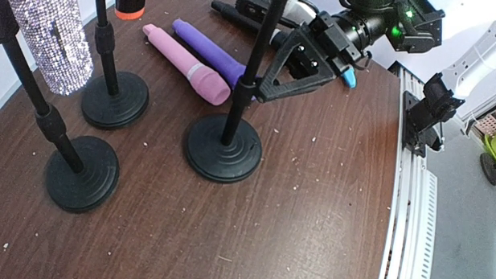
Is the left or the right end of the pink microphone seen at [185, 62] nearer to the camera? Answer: The right end.
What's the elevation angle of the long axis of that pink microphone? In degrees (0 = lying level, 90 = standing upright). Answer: 4 deg.
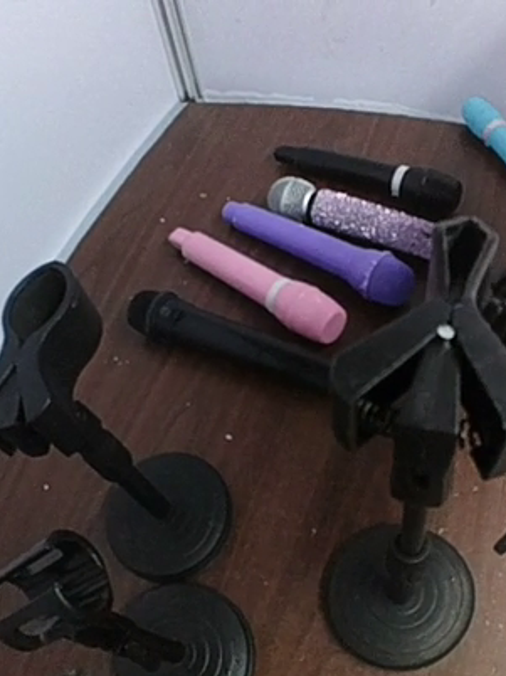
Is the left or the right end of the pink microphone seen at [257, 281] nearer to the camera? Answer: The right end.
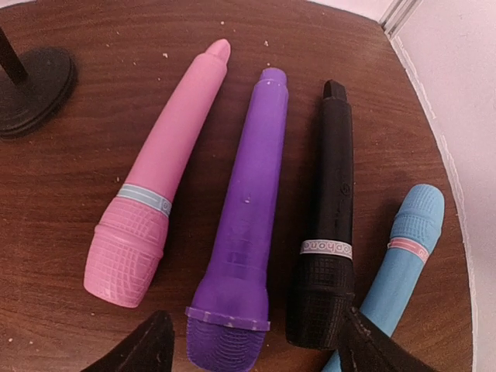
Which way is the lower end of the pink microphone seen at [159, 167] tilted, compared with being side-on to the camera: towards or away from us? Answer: Towards us.
